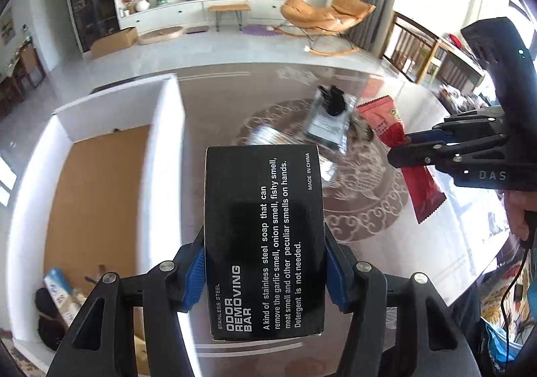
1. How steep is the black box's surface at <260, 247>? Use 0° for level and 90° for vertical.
18 degrees.
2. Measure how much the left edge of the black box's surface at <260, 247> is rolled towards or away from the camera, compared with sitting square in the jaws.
0 degrees.
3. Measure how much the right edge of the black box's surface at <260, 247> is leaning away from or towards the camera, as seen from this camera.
0 degrees.
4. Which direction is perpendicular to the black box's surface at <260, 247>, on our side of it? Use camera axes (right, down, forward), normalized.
(0.04, -0.22, -0.97)
